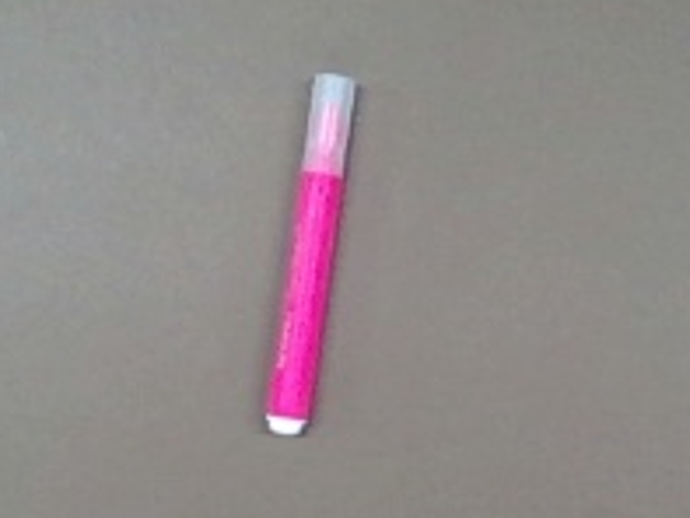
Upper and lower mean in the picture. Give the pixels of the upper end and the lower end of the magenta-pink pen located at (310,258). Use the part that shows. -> (336,75) and (286,433)
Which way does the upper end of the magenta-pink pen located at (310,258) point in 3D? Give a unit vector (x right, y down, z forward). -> [0.14, -0.99, 0.08]
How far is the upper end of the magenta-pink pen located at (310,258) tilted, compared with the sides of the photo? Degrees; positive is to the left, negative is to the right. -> -8
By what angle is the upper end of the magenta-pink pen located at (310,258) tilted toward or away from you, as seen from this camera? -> Away by 5°.
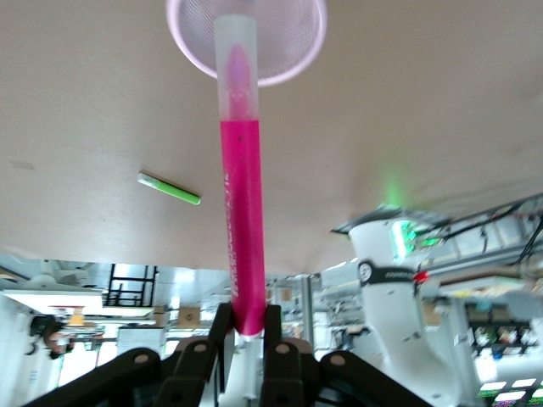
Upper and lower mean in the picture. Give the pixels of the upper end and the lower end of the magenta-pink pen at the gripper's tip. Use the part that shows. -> (231,14) and (251,336)
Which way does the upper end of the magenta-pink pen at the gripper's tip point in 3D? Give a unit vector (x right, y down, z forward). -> [-0.04, -0.97, -0.26]
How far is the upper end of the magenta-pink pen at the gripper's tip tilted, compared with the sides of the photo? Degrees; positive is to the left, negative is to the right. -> 4
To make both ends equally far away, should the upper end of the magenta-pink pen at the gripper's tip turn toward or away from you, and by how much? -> Turn it away from me by 14°.
